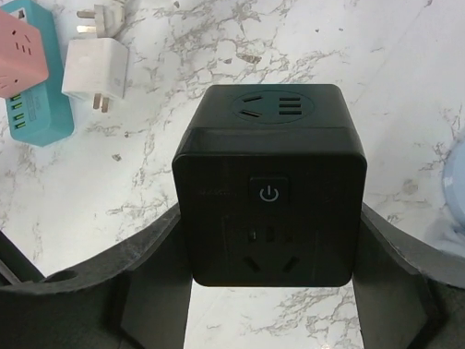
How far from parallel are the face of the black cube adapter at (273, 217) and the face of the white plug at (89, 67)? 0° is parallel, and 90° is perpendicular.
41°.
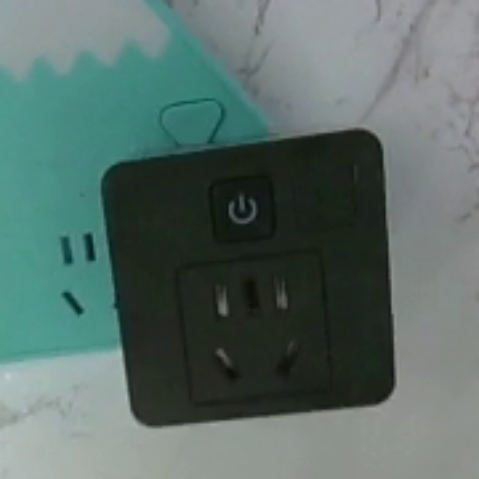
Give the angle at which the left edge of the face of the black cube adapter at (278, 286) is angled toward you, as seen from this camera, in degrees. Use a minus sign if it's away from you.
3
